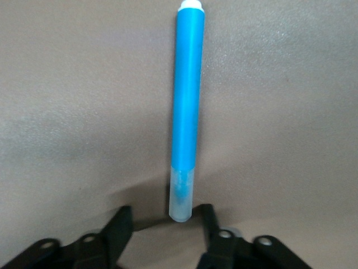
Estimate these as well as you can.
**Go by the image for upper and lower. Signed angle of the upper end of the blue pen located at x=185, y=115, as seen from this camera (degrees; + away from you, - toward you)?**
-8

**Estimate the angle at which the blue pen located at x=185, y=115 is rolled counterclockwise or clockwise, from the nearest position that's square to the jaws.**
CW by 3°

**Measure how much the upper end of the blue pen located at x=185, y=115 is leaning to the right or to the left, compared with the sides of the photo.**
right by 3°

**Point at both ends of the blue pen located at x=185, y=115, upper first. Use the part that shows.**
x=191, y=0 and x=180, y=221

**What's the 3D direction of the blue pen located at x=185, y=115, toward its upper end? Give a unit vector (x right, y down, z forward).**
(0.05, -0.98, -0.19)

